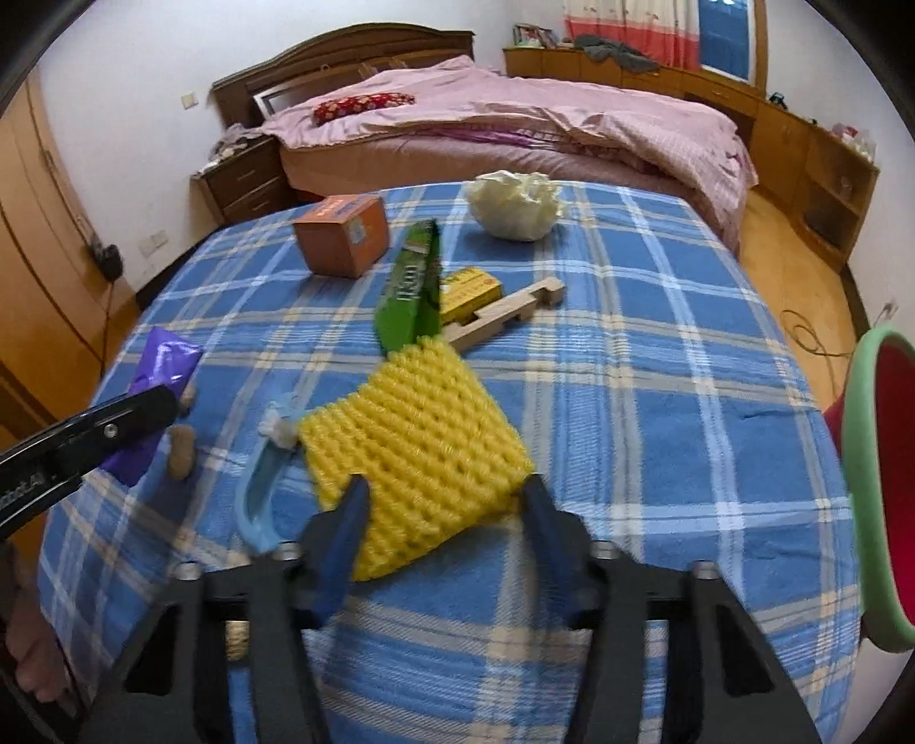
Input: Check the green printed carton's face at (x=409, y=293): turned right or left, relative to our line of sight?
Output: left
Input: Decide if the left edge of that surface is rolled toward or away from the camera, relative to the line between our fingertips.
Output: away from the camera
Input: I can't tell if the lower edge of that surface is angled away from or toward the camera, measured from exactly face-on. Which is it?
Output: toward the camera
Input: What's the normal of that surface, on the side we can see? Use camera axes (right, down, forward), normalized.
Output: [-0.77, -0.08, -0.63]
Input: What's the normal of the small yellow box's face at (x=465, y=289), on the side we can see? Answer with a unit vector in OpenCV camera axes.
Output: [-0.08, -0.61, -0.79]
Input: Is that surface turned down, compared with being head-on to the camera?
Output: no
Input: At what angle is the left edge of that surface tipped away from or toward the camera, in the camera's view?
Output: 6° away from the camera
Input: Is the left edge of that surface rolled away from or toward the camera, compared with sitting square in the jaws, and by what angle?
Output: 6° away from the camera
